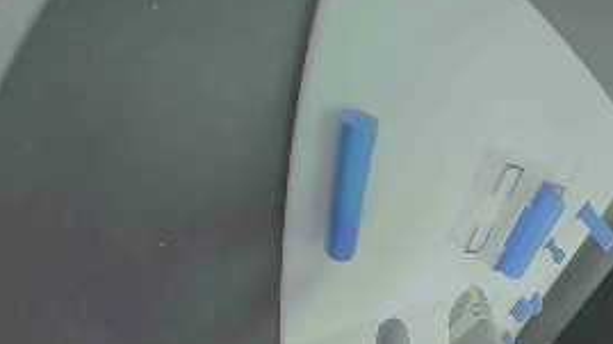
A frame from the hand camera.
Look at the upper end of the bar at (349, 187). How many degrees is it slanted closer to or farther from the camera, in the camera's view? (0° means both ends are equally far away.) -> closer to the camera by 30 deg
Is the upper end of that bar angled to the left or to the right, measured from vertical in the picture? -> to the right
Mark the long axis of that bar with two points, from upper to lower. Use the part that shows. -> (362, 112) and (339, 261)
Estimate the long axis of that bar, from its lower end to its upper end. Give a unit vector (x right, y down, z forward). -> x=0.07, y=-0.89, z=-0.46
